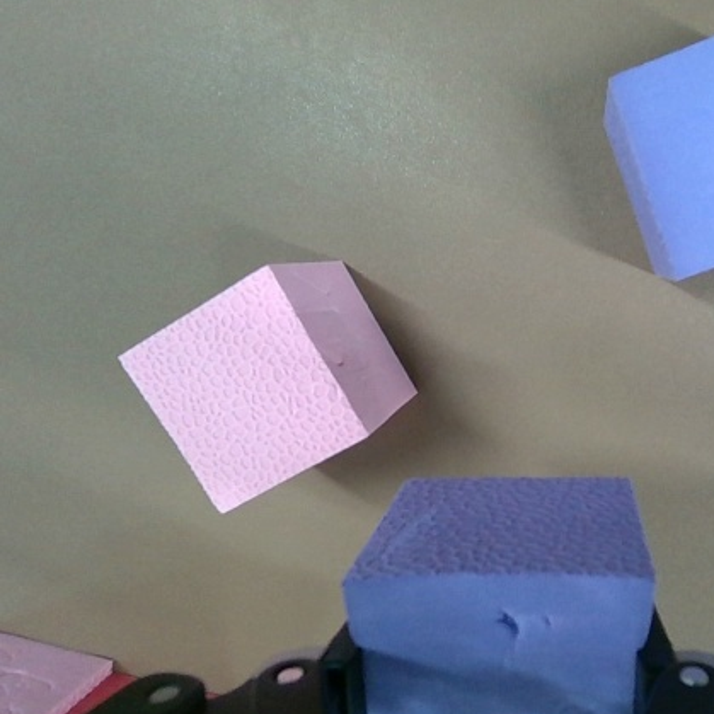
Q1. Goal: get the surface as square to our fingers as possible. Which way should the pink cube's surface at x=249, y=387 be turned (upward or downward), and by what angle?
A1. turn it up by 7 degrees

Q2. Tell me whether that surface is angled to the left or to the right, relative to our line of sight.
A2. left

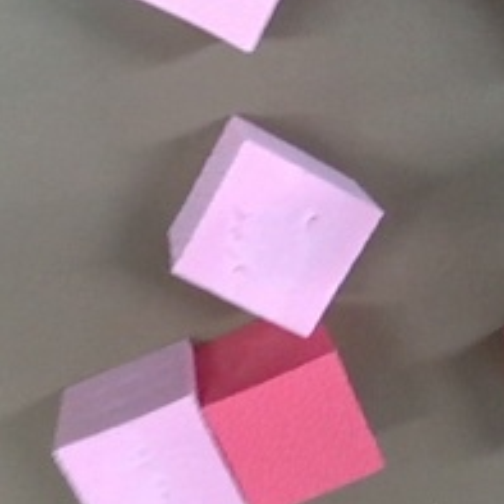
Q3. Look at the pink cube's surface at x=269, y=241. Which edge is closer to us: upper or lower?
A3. upper

